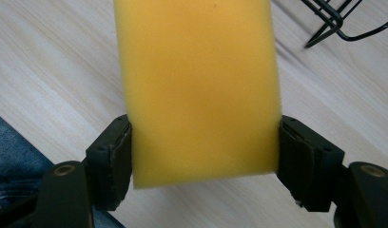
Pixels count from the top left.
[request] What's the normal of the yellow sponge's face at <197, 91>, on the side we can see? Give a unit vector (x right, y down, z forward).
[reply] (0.05, 0.02, -1.00)
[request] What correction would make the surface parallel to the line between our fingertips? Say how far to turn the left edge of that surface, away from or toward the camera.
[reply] 0 degrees
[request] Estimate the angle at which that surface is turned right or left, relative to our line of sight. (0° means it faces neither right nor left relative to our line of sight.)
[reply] Right by 4 degrees
